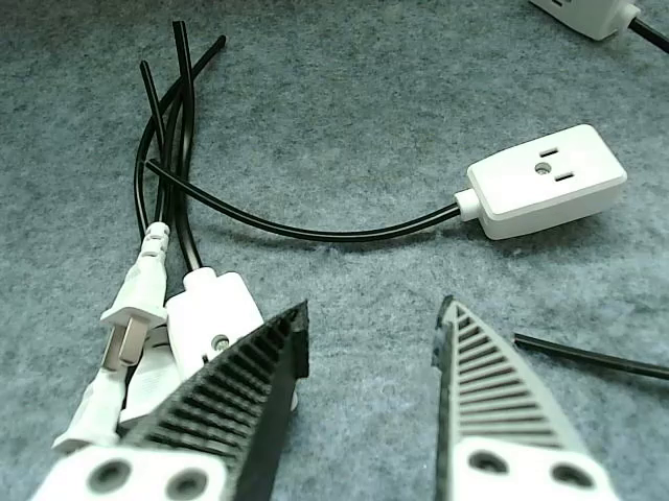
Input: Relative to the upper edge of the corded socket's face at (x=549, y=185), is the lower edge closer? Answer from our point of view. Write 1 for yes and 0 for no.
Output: 1
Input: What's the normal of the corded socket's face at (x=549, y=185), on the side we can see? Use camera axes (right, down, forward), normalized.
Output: (-0.23, -0.46, -0.86)
